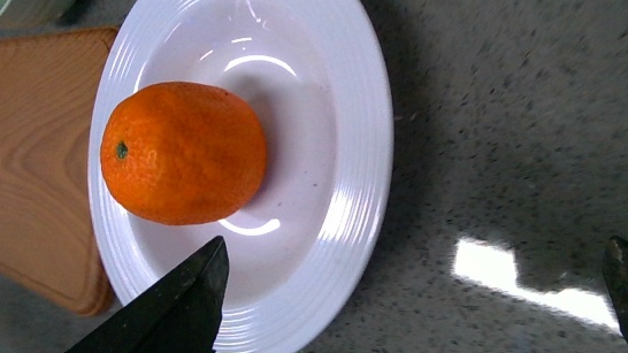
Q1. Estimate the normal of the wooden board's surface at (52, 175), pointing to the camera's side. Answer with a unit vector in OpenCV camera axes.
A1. x=-0.65, y=0.02, z=-0.76

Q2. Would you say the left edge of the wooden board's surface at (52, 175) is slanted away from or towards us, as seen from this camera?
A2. away

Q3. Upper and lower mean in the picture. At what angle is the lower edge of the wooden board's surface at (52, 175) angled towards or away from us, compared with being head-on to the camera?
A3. away by 1 degree

